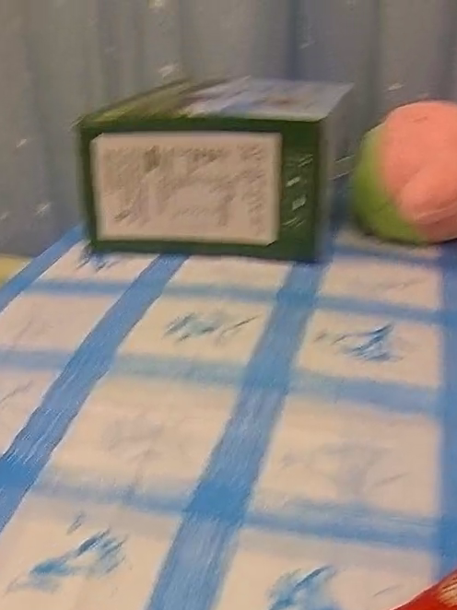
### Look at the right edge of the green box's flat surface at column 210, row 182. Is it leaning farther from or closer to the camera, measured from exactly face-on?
closer to the camera

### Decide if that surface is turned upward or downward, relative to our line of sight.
downward

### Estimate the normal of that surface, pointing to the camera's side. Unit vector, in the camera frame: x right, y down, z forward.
[-0.23, 0.40, -0.89]

